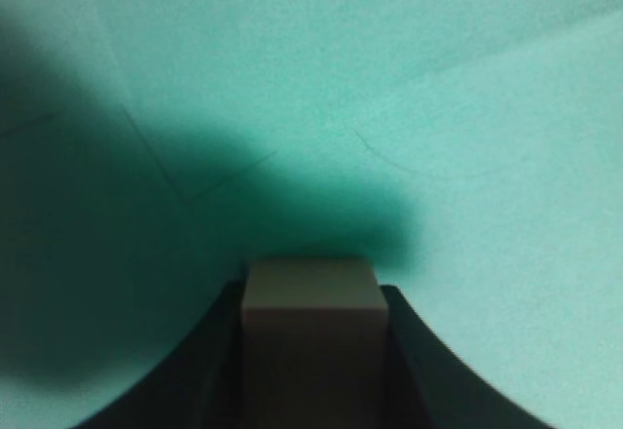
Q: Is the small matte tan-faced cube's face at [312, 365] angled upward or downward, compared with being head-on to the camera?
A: Downward.
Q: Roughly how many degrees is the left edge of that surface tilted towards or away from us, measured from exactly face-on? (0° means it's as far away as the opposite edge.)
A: 3° towards us.
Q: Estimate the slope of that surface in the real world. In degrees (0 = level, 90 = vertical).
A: 2°.
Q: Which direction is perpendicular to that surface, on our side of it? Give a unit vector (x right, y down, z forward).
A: (0.04, 0.24, -0.97)
